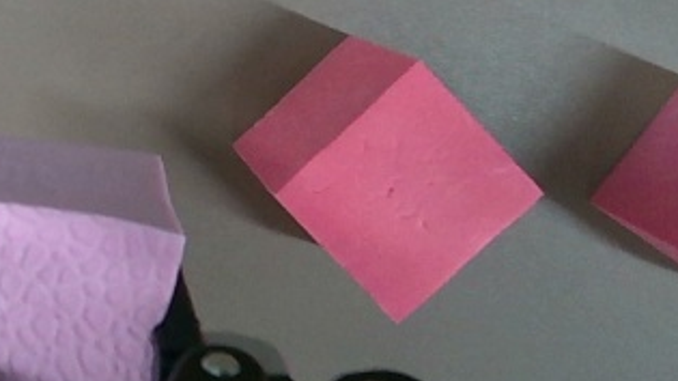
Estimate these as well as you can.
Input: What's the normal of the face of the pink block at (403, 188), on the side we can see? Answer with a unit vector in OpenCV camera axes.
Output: (0.29, 0.31, -0.91)
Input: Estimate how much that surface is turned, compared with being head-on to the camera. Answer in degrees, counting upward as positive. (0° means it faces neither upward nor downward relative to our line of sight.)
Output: -19
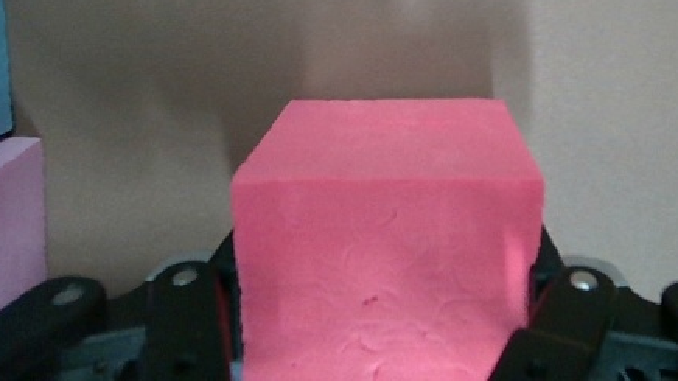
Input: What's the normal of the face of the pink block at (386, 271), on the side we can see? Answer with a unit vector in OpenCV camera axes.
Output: (-0.07, 0.38, -0.92)
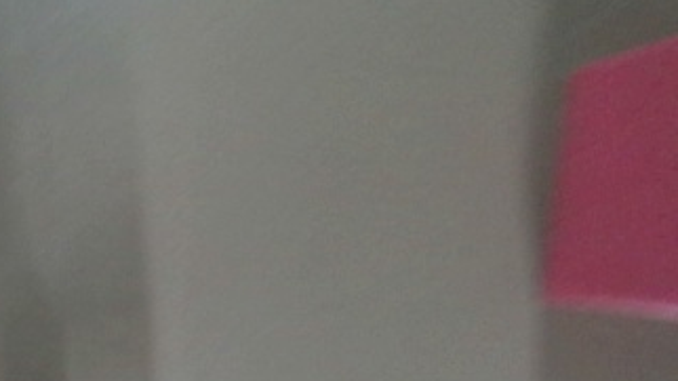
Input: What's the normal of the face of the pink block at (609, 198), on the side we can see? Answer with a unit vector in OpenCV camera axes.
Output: (-0.91, -0.13, -0.38)
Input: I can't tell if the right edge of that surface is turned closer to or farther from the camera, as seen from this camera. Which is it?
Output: closer to the camera
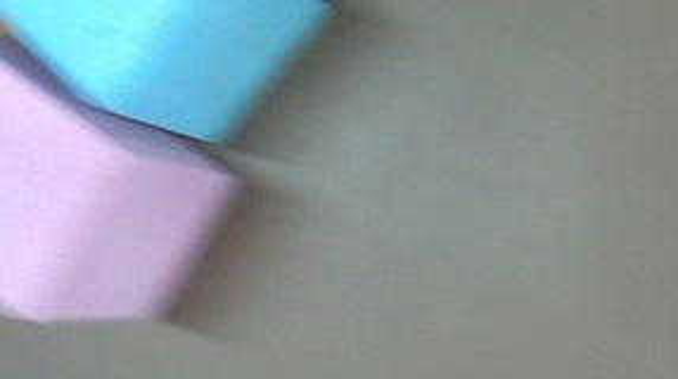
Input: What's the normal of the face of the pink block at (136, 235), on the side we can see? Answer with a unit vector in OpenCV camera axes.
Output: (0.75, 0.53, -0.40)
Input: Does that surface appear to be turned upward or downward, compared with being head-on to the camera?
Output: downward
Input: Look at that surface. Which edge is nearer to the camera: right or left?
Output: the left edge
